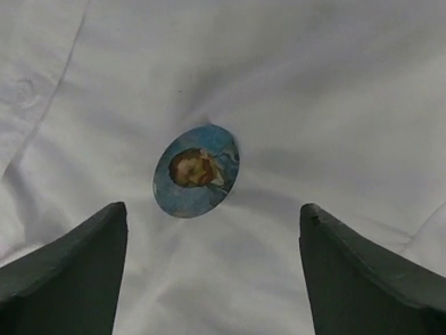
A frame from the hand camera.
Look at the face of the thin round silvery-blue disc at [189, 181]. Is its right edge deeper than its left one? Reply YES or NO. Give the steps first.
Normal (right, down, forward): (0.43, 0.38, -0.82)
Result: YES
